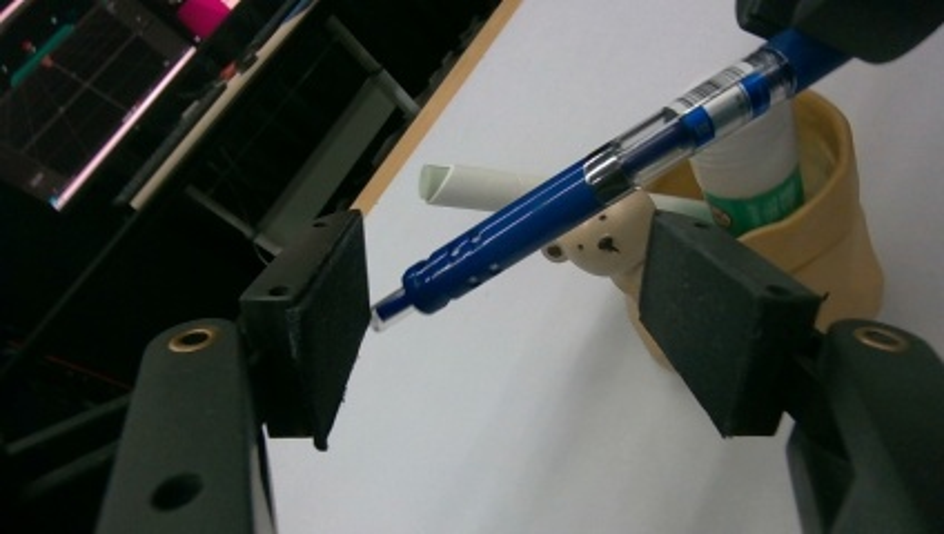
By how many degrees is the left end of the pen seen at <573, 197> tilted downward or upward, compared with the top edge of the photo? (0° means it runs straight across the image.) down by 32 degrees
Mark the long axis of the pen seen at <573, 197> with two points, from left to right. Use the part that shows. <371, 322> and <833, 34>
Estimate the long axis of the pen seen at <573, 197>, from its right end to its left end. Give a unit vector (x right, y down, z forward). (-0.84, 0.52, 0.14)
